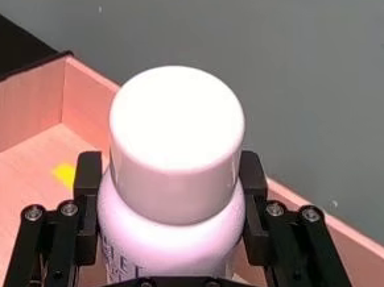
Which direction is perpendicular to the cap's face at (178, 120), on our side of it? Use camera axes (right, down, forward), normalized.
(0.06, -0.65, -0.75)
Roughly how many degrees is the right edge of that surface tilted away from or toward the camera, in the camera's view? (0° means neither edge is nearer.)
away by 3 degrees
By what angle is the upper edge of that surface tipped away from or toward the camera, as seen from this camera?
away by 43 degrees
